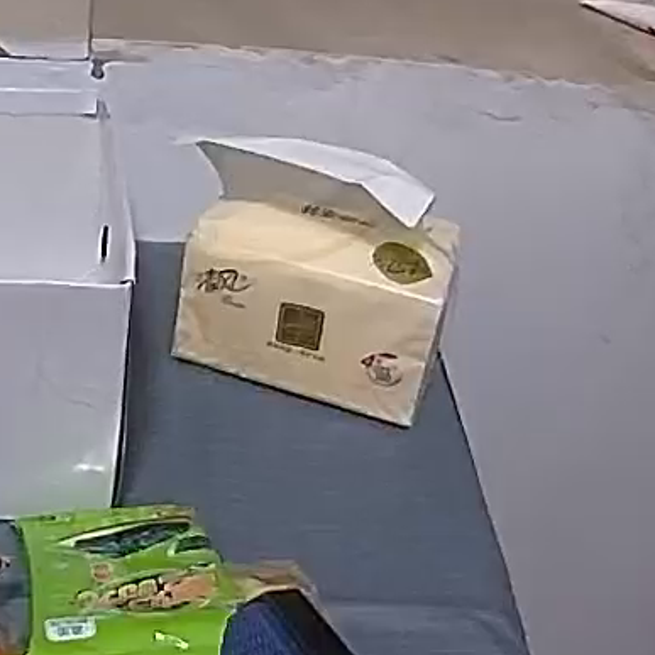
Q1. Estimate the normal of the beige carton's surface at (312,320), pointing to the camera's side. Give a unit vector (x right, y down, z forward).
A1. (-0.22, 0.46, -0.86)

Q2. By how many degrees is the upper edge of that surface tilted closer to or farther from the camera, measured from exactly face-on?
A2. 28° closer

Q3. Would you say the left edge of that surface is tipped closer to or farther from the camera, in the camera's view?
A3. farther

